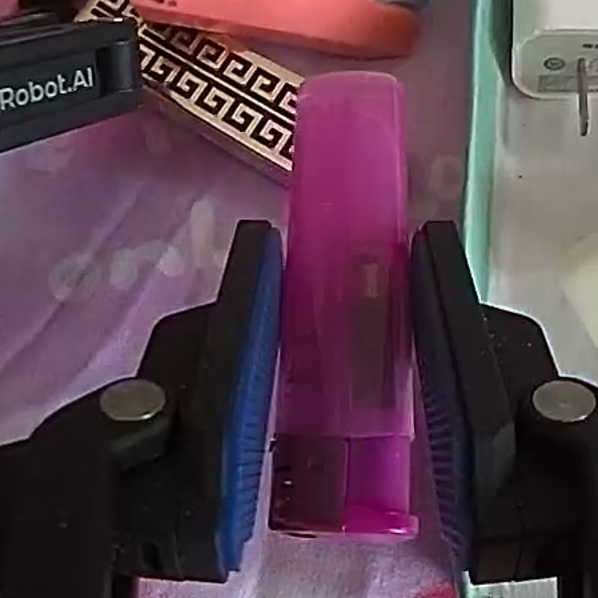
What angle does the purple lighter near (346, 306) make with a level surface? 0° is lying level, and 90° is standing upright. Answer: 0 deg.
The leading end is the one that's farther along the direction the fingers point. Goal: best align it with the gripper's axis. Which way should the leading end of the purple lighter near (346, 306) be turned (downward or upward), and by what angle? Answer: Turn it 39 deg down.
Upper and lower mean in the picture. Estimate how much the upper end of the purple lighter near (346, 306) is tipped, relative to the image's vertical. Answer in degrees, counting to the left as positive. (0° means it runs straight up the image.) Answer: -2
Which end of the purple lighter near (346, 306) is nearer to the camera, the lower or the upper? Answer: Lower.
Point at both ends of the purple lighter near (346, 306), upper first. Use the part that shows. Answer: (353, 72) and (338, 537)
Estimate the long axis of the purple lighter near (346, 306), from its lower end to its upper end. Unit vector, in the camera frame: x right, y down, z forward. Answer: x=0.05, y=-0.96, z=0.29
